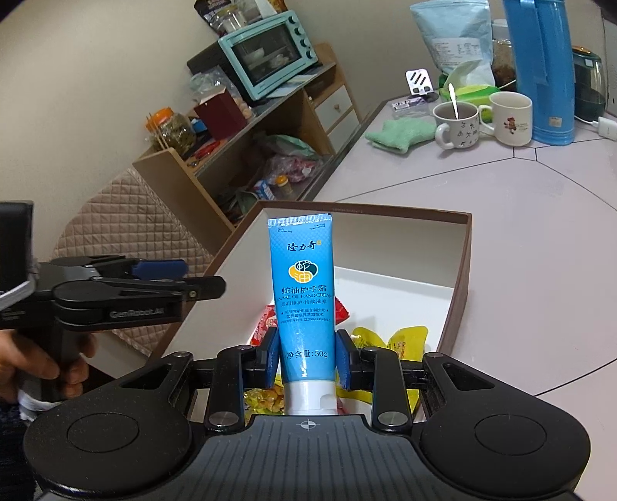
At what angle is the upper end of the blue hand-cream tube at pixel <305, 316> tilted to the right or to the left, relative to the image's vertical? 4° to the left.
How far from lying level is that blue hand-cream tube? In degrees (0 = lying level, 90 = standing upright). 35°.
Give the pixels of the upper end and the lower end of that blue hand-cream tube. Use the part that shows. <298, 215> and <313, 415>
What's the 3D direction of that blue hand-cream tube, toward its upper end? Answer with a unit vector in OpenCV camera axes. [-0.07, -0.99, 0.12]
